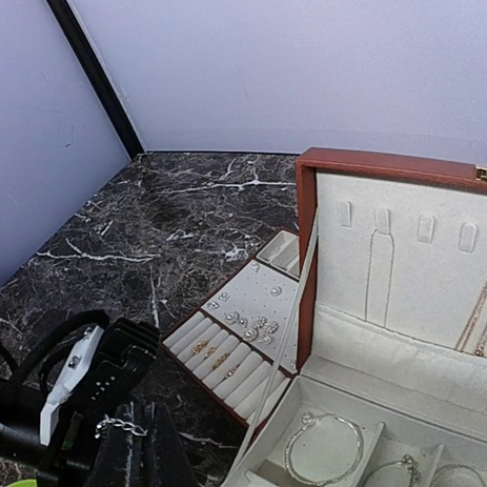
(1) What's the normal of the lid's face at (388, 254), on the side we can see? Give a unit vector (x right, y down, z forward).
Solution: (-0.52, 0.48, -0.70)
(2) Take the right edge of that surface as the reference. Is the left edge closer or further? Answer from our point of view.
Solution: further
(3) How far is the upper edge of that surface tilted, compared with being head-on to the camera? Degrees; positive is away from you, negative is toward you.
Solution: -31
